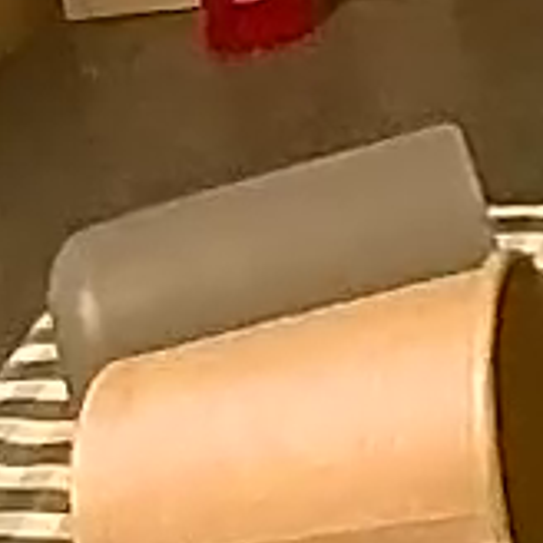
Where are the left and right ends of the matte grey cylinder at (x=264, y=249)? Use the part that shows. (x=46, y=314) and (x=484, y=188)
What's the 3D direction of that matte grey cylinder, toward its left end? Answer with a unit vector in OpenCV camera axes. [-0.96, 0.26, 0.08]
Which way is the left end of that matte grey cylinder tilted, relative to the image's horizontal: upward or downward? Downward.
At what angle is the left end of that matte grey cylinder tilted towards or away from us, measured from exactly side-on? 5 degrees away from us.
